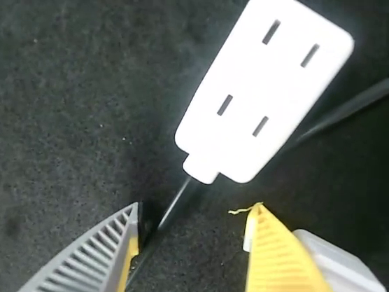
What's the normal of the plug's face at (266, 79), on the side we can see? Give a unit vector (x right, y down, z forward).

x=-0.06, y=0.19, z=-0.98

